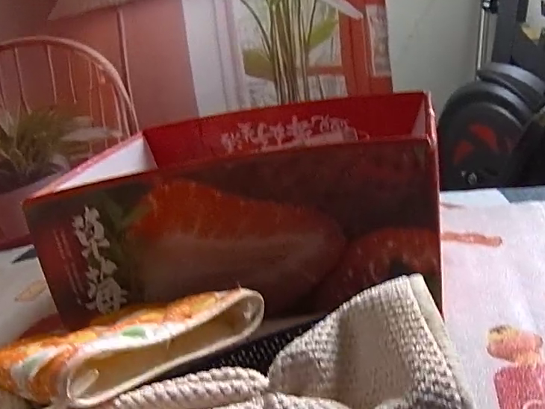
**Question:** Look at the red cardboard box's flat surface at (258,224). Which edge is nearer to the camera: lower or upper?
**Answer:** upper

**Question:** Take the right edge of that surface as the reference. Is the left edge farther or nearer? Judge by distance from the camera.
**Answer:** farther

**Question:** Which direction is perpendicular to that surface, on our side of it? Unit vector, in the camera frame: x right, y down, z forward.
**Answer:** [-0.24, 0.33, -0.91]

